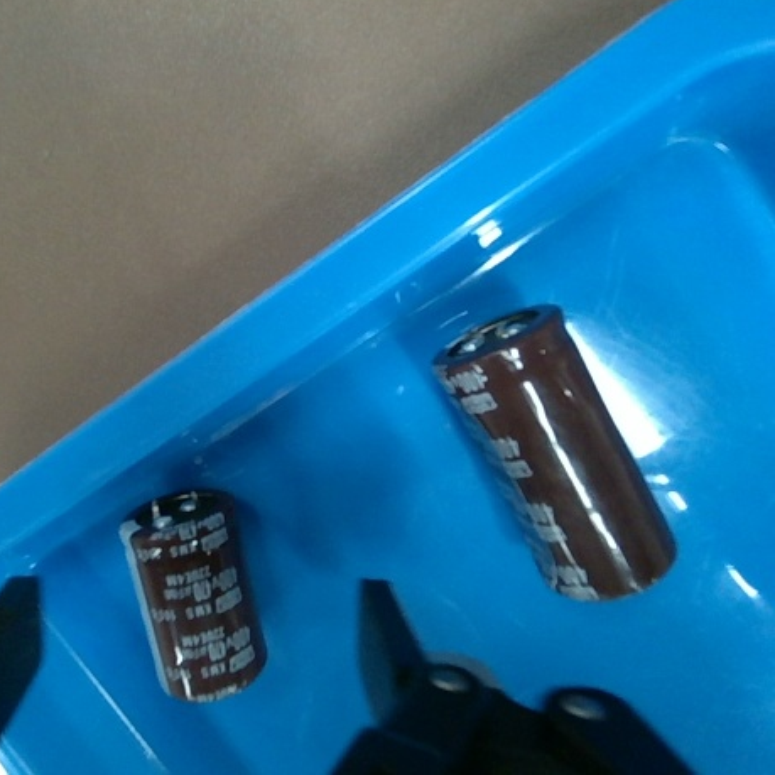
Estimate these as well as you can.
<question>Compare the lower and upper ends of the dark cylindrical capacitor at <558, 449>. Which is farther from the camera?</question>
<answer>The lower end</answer>
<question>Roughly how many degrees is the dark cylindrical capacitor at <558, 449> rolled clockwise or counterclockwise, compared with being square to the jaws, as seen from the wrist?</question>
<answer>Counterclockwise by 28 degrees</answer>
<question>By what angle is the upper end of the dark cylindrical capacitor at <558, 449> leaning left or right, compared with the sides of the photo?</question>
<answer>Left by 26 degrees</answer>
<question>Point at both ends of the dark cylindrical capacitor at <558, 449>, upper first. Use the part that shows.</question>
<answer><495, 318> and <627, 594></answer>
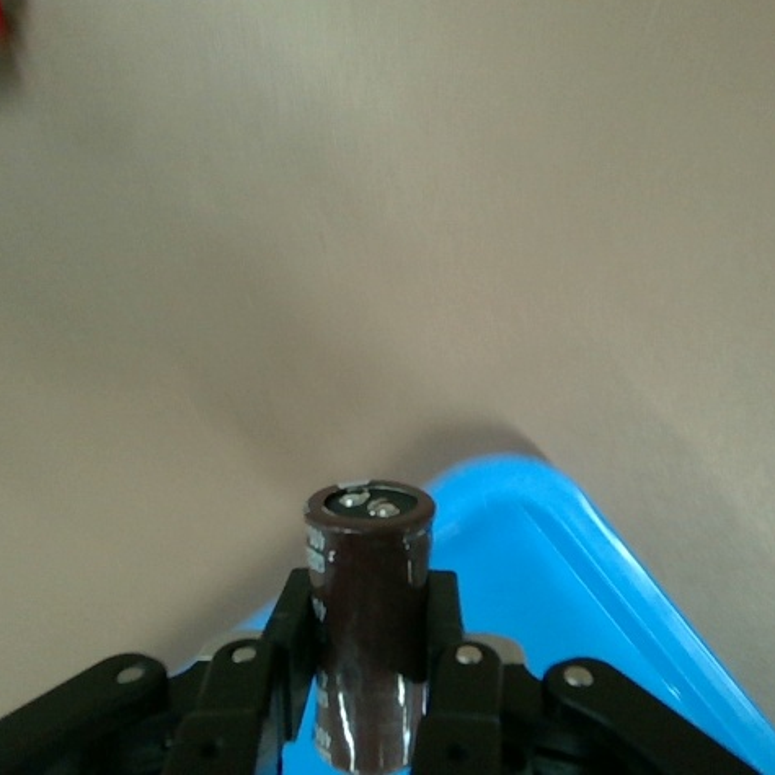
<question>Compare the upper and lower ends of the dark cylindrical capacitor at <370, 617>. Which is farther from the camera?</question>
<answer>The lower end</answer>
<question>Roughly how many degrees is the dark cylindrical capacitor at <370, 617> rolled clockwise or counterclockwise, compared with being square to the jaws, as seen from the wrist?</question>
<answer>Clockwise by 2 degrees</answer>
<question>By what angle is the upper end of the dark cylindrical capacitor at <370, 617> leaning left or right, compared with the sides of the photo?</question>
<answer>0 degrees</answer>
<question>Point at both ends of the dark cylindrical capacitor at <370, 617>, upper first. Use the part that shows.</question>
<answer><371, 482> and <370, 773></answer>
